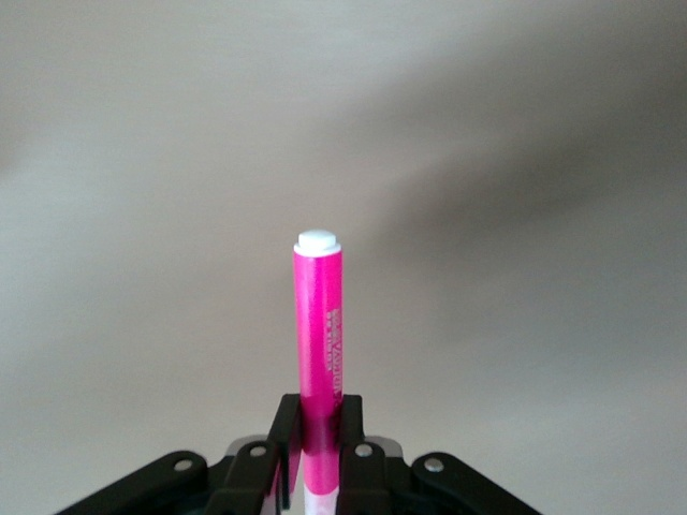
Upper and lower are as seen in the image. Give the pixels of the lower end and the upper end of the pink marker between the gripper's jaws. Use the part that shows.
(322,514) and (317,230)

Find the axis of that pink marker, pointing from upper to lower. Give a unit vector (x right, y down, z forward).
(0.00, 0.97, 0.24)

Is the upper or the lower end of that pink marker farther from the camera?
lower

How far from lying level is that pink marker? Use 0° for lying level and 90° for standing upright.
15°

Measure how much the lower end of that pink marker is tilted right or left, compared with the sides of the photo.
right by 1°

